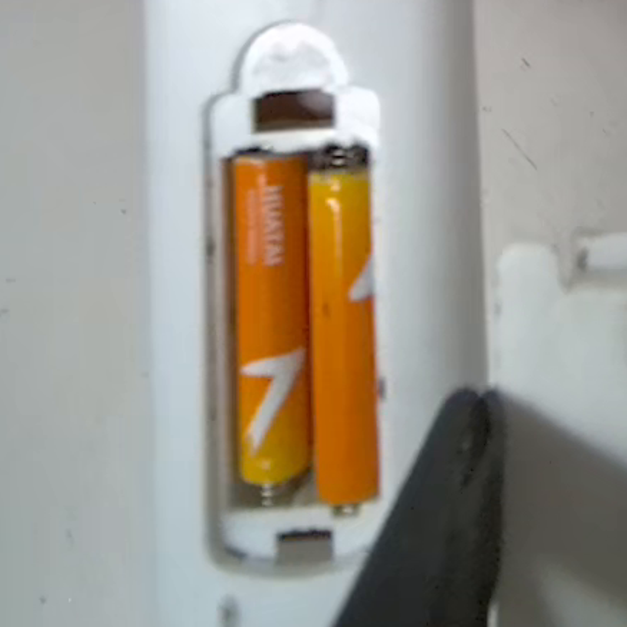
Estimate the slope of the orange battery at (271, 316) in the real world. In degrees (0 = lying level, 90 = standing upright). 34 deg
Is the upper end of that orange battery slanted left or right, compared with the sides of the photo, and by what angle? 2 deg left
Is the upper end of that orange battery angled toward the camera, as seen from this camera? yes
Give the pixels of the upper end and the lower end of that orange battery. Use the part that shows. (264, 149) and (278, 501)
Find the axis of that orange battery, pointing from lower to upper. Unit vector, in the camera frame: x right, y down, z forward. [-0.10, -0.96, -0.26]
